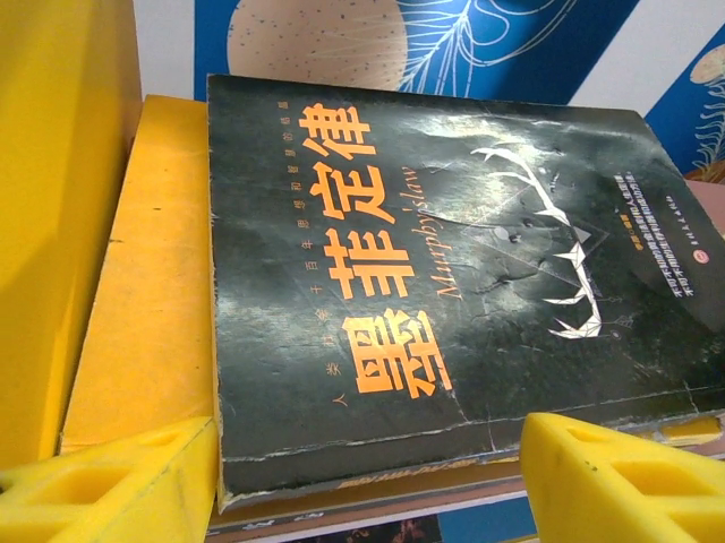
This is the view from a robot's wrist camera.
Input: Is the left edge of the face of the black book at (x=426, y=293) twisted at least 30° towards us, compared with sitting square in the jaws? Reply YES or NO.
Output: NO
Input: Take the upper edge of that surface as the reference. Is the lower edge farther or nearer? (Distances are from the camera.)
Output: nearer
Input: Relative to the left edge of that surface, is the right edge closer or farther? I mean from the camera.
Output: farther
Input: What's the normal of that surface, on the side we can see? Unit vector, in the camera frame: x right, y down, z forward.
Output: [0.25, -0.58, -0.77]
